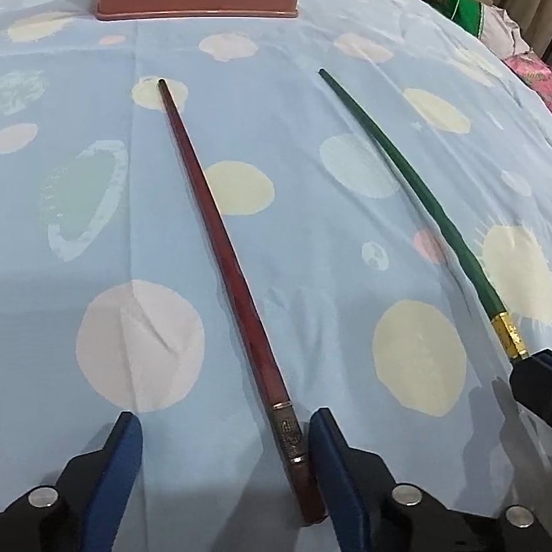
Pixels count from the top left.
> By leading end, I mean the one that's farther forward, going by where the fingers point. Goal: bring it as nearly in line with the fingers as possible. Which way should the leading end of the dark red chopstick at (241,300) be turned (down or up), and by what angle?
turn it down by 48 degrees
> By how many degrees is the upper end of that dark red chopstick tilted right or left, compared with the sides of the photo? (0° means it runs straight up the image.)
left by 20 degrees
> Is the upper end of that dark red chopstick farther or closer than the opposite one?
farther
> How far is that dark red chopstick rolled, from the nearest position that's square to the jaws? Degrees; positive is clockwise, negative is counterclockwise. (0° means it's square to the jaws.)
-22
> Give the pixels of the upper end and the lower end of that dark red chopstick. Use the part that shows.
(159,80) and (317,522)
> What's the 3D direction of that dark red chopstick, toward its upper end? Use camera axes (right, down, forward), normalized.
x=-0.34, y=-0.82, z=0.47
